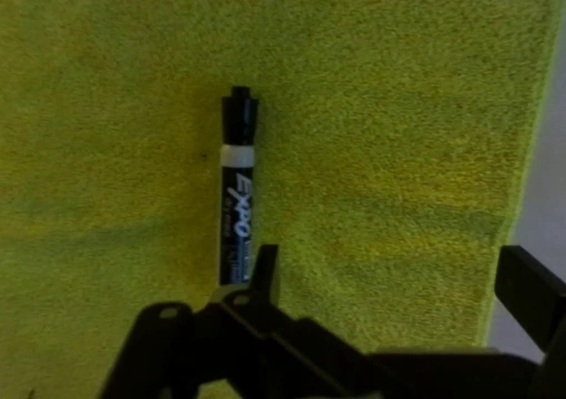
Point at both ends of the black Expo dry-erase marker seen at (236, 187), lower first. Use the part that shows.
(231, 286) and (242, 86)
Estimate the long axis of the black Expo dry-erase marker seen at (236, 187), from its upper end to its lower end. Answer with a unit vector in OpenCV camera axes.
x=-0.07, y=0.98, z=0.19
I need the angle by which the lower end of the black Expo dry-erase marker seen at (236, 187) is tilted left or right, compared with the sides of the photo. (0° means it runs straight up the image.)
Left by 3 degrees.
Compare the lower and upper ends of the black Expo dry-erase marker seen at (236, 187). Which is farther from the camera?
Lower.
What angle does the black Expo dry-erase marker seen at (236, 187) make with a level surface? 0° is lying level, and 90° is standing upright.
3 degrees.
